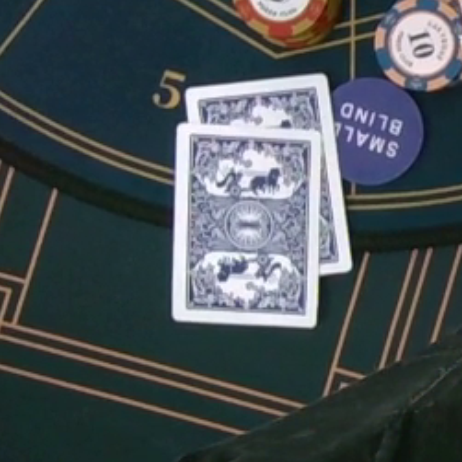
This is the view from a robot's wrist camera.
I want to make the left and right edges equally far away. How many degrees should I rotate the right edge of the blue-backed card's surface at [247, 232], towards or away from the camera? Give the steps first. Normal (right, down, forward): [-0.55, 0.10, -0.83]
Result: Turn it away from the camera by 33 degrees
